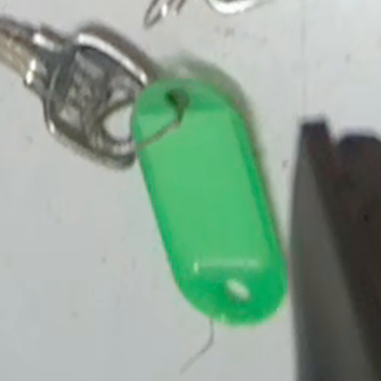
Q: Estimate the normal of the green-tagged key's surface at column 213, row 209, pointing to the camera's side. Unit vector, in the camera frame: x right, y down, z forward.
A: x=-0.22, y=0.65, z=-0.73
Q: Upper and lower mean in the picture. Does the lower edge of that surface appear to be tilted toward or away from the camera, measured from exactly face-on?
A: Away
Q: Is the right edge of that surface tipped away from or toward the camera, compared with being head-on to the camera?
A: Toward
